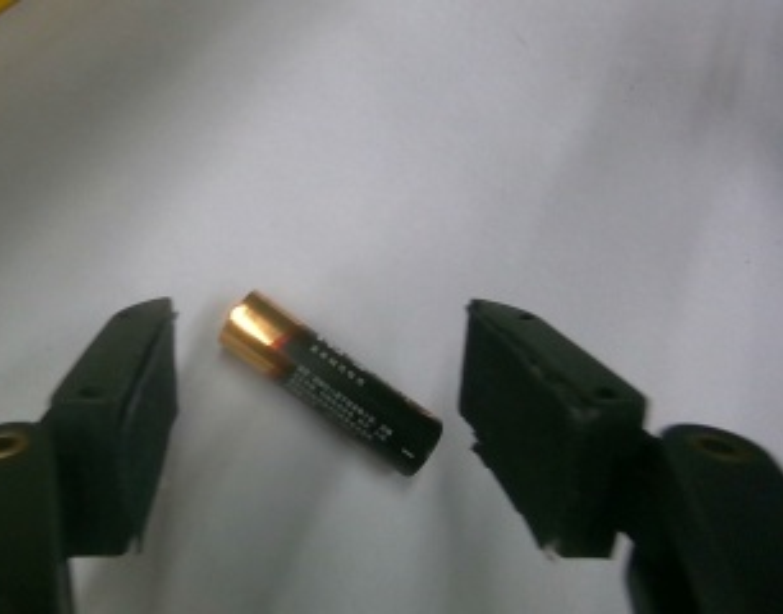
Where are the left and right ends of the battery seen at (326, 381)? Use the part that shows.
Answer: (229, 313) and (430, 454)
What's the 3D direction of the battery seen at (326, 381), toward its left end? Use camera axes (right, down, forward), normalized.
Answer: x=-0.82, y=-0.56, z=-0.04
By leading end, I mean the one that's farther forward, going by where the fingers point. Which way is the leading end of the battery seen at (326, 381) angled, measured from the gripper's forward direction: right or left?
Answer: Left.
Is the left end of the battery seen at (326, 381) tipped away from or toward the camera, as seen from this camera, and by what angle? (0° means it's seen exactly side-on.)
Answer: Toward the camera by 1 degree.
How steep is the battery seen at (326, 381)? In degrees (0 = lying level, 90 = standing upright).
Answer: 3 degrees.
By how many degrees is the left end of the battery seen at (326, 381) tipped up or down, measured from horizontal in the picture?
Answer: Up by 35 degrees.
